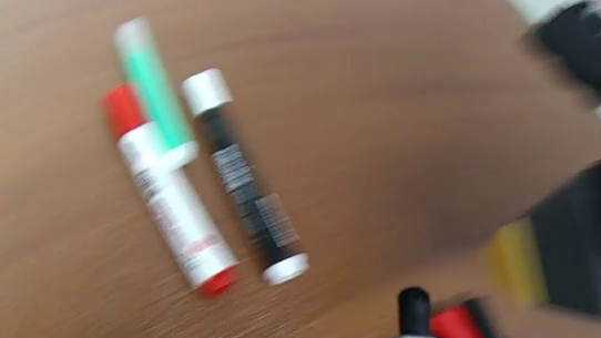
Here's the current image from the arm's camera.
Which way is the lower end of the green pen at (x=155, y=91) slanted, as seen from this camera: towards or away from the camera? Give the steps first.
Ends: lower (x=189, y=162); upper (x=126, y=22)
Axis, upper to lower (right, down, forward): x=0.49, y=0.77, z=-0.41
Result: Towards the camera.
